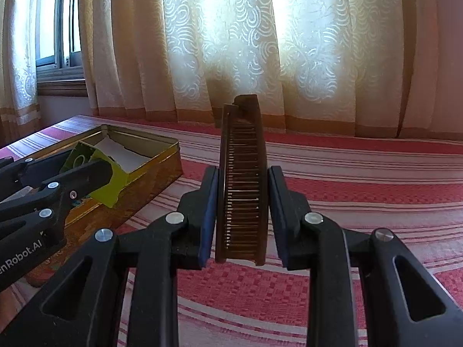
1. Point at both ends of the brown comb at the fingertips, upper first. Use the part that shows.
241,94 and 244,265
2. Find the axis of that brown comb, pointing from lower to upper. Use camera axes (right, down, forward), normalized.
x=0.01, y=-0.92, z=0.40
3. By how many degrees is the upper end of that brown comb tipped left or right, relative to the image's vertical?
1° left.
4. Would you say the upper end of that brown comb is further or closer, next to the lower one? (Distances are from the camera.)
Further.
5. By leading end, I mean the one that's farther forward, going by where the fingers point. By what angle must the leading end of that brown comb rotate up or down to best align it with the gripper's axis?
Turn it 37° down.
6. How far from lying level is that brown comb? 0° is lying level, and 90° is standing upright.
35°.
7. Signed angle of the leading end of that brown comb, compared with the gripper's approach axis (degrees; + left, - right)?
1
